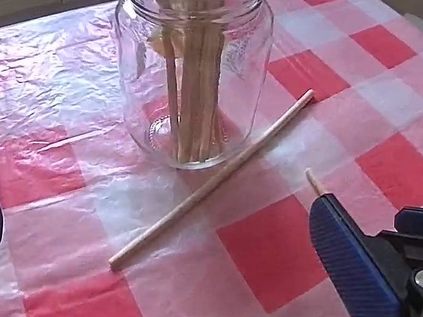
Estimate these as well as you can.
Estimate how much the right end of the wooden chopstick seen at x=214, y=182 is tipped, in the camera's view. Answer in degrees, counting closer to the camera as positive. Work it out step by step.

Ends: right x=313, y=92; left x=108, y=265
Axis, left to right (right, down, forward): x=0.67, y=-0.54, z=0.51
Result: -33

